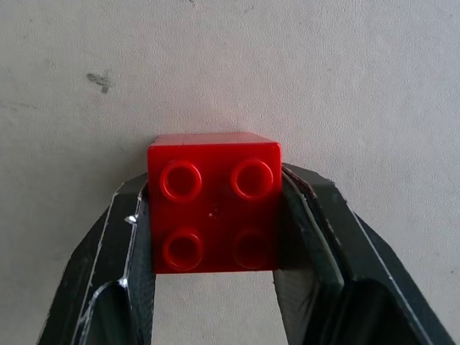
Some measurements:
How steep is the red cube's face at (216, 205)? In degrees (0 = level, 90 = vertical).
5 degrees
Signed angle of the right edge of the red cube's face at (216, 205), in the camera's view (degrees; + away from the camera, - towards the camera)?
4
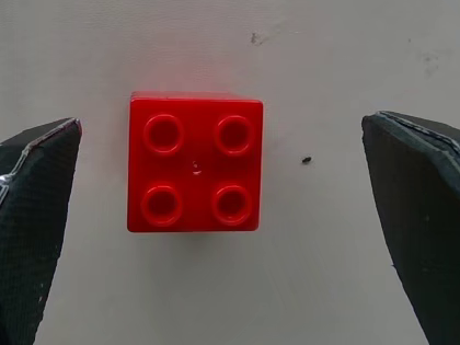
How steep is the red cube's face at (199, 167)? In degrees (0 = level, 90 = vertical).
9 degrees
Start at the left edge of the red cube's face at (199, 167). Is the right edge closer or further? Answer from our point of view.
further
